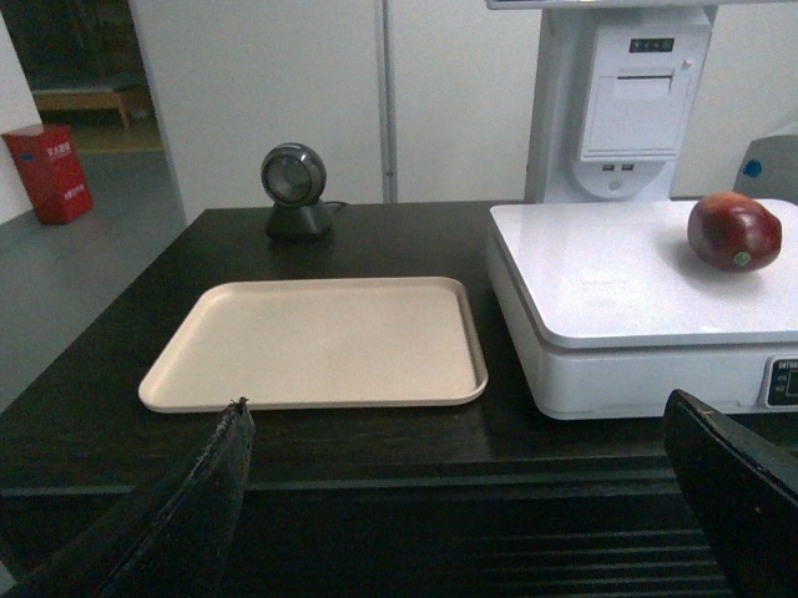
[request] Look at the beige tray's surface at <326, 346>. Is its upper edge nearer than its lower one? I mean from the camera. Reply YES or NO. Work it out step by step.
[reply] Normal (right, down, forward): x=-0.05, y=-0.87, z=-0.49
Result: NO
